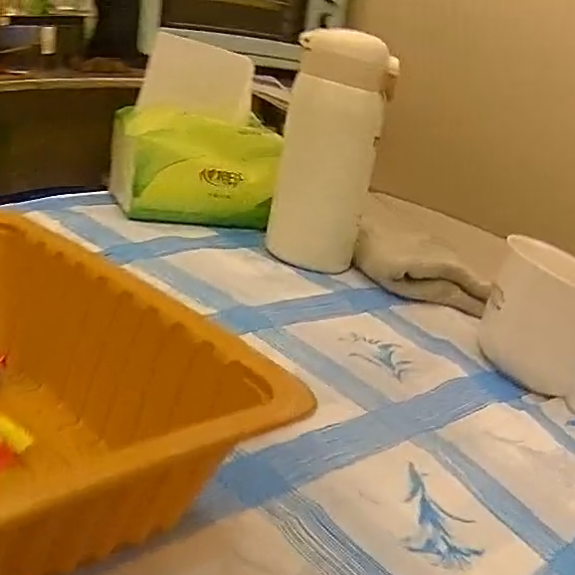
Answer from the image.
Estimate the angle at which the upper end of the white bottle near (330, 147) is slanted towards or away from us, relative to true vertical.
0°
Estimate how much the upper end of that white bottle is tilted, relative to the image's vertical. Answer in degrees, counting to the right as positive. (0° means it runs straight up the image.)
9
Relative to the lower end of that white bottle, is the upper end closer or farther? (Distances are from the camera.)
closer
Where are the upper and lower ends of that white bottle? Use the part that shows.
(346, 28) and (308, 269)
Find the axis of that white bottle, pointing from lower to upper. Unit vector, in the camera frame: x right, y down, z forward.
x=0.19, y=-0.91, z=-0.36
